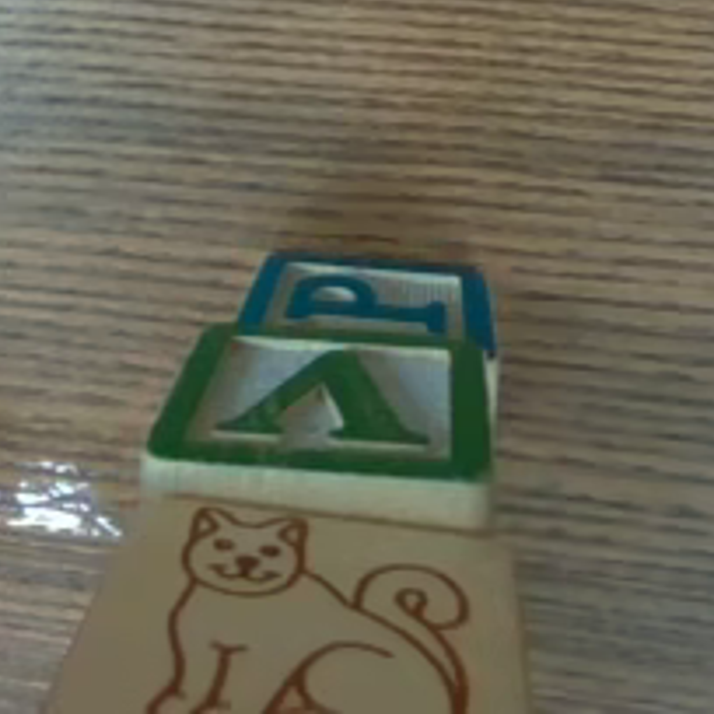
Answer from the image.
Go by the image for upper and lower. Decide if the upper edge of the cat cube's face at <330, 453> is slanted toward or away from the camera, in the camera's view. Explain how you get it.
Normal (right, down, forward): (-0.03, -0.90, -0.44)
Result: away

